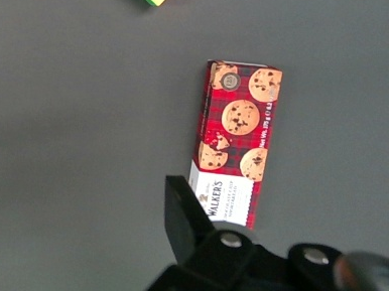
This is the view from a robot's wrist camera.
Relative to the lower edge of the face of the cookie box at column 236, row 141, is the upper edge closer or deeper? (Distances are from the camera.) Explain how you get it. Normal (right, down, forward): x=0.22, y=0.37, z=-0.90
Result: closer
